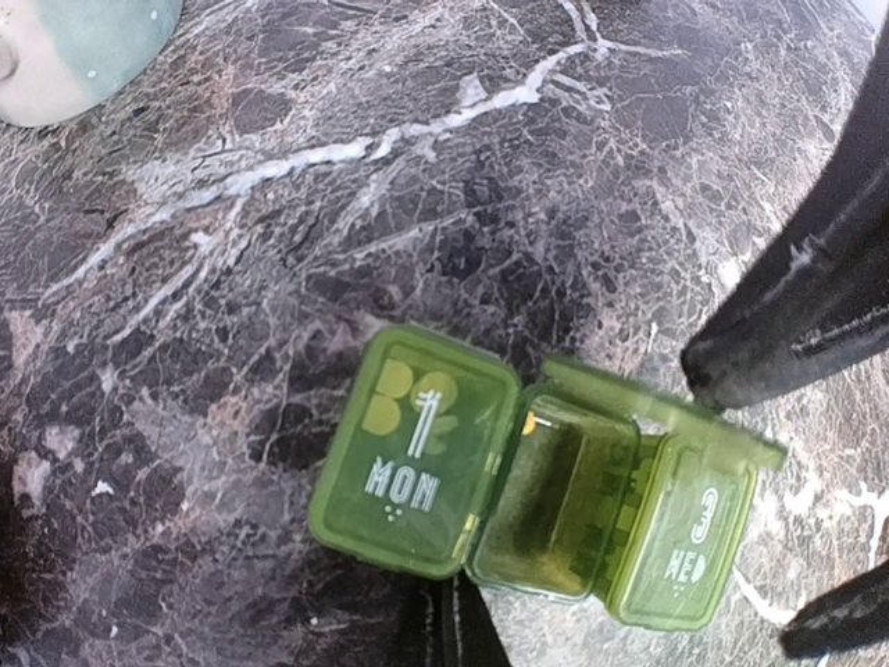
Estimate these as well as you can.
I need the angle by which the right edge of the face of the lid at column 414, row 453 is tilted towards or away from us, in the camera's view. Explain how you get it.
Normal (right, down, forward): [0.20, -0.22, -0.96]
Result: 8° away from us
